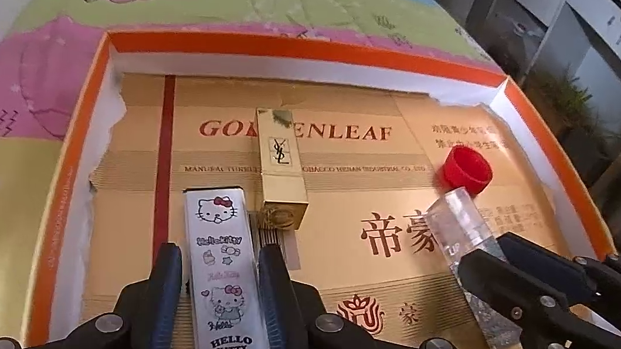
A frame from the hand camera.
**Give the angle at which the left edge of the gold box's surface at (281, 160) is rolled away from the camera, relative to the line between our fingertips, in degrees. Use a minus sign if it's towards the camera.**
-4

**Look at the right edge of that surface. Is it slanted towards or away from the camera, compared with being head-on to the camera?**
away from the camera

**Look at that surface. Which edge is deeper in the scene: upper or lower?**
the upper edge

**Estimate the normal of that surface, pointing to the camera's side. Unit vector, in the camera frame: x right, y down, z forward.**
x=0.26, y=-0.67, z=-0.69

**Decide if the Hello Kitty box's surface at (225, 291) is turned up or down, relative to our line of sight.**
up

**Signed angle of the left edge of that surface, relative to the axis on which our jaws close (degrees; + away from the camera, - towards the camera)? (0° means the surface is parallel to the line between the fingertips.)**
-3

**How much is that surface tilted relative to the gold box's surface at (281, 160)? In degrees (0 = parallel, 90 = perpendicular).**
6°

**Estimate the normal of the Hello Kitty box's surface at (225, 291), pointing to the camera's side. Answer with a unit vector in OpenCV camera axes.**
x=0.25, y=-0.59, z=-0.77

